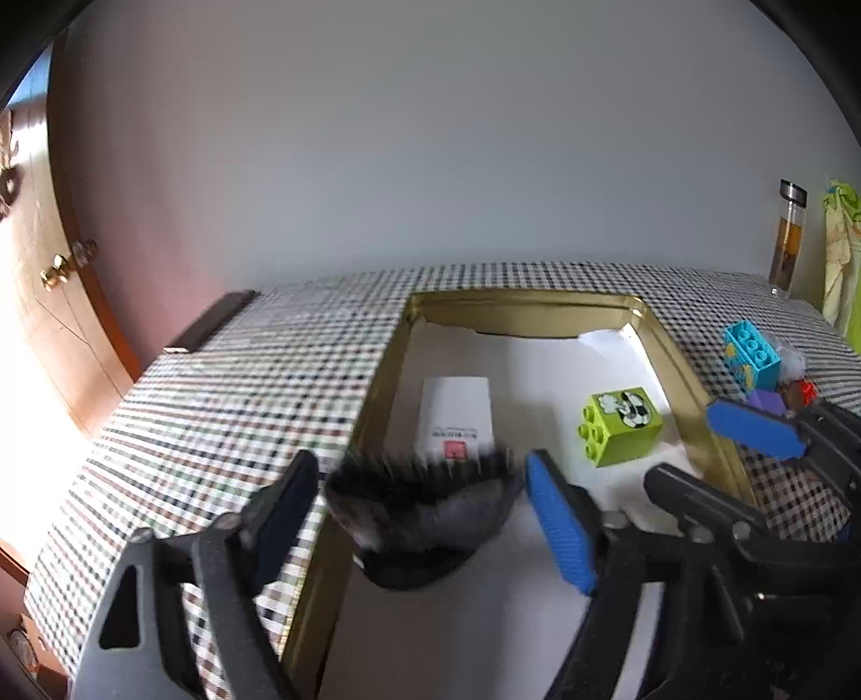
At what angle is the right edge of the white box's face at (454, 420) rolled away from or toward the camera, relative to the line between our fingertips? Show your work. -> Normal (right, down, forward): x=-0.03, y=-0.81, z=-0.59
Line between the fingertips: x=1.00, y=0.01, z=0.04
Result: 4° toward.
